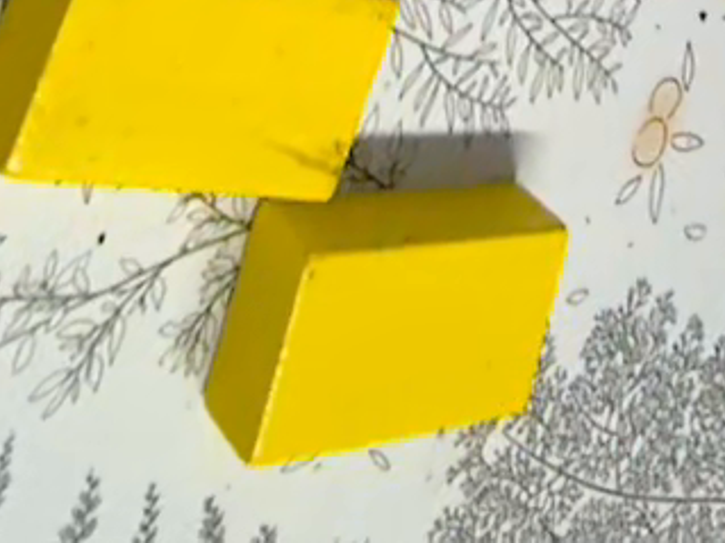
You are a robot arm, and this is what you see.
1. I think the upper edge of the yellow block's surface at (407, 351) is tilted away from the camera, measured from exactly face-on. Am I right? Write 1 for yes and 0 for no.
0
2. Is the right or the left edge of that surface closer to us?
left
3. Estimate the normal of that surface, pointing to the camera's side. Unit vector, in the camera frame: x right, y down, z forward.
(0.57, 0.51, -0.64)
